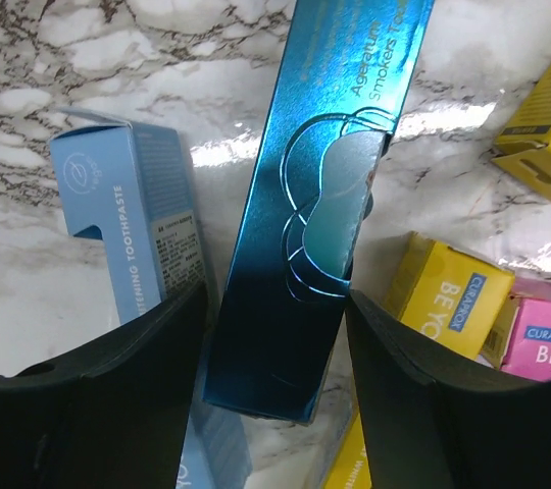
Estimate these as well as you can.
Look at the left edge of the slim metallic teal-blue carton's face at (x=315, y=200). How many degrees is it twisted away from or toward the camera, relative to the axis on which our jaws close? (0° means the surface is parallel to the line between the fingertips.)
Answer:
away by 1 deg
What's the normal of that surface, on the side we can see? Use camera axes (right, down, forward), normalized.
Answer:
(-0.05, 0.14, -0.99)
